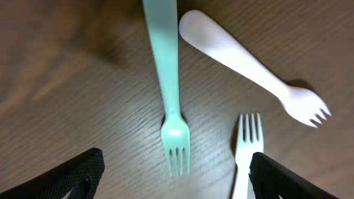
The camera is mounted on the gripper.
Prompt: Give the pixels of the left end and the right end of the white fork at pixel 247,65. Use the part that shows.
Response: 181,17 and 324,121

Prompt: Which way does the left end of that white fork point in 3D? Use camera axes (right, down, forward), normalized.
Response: [-0.83, -0.48, -0.27]

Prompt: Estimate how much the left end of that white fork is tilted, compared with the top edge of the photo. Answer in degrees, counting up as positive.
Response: 36

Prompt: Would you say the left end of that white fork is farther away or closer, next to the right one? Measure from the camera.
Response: Closer.

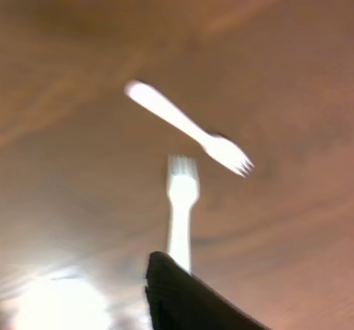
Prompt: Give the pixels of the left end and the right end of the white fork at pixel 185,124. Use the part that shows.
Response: 128,82 and 249,170

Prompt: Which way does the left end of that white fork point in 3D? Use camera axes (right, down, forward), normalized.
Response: [-0.76, -0.59, -0.28]

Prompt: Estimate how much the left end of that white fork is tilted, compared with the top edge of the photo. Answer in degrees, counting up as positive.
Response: 36

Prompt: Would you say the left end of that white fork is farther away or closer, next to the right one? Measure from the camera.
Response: Closer.

